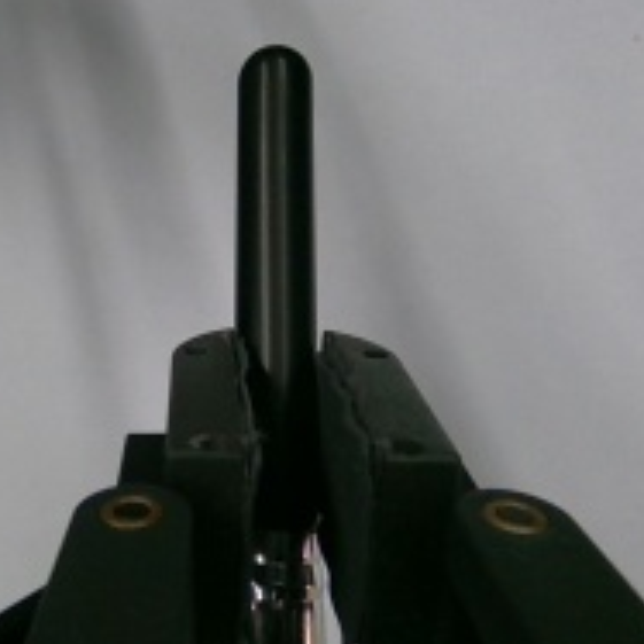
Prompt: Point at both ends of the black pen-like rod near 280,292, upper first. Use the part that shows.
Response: 273,49 and 287,528

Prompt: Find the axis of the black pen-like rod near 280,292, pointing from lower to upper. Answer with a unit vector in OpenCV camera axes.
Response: x=-0.04, y=-0.97, z=0.24

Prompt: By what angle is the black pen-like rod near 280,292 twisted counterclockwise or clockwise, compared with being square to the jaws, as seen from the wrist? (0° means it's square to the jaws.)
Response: 0°

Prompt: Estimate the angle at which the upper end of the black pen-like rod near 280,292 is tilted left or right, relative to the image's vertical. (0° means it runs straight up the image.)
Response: left by 2°

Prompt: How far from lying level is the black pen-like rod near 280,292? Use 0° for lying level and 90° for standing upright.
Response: 11°

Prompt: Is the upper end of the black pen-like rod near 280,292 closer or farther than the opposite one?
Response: farther

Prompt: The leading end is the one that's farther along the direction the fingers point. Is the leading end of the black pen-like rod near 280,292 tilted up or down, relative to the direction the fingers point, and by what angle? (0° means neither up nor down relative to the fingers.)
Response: up by 59°

